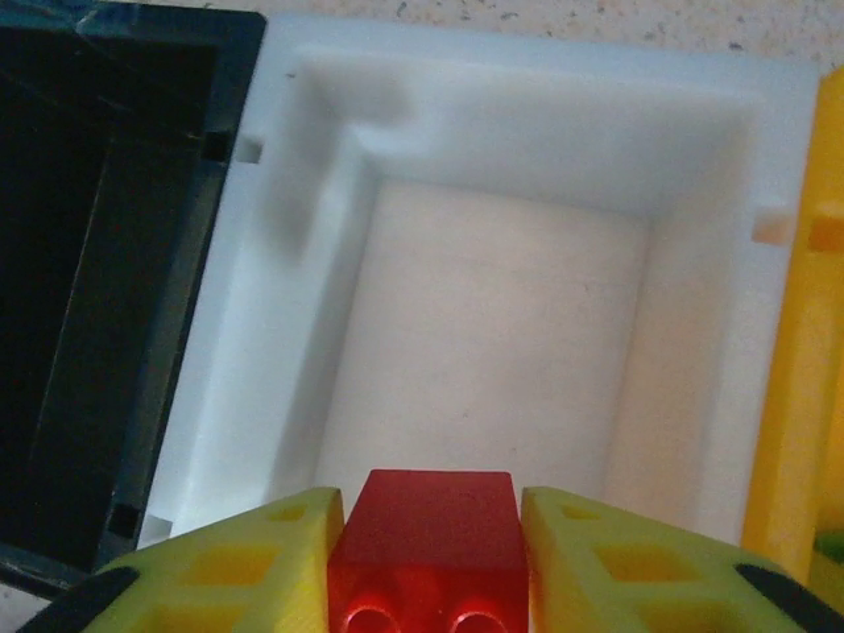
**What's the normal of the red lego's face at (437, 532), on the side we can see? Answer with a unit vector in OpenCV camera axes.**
x=0.02, y=-0.99, z=-0.14

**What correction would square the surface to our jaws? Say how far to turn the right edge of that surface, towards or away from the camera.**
turn it 2° towards the camera

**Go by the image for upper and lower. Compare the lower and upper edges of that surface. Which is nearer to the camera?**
lower

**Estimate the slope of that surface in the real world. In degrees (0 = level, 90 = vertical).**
76°

